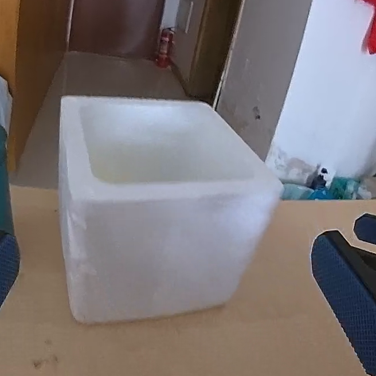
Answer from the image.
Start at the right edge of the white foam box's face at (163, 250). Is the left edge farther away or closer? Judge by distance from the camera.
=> Closer.
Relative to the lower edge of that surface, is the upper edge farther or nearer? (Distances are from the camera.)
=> Nearer.
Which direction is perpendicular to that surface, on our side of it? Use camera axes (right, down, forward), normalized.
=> (0.33, 0.59, -0.73)
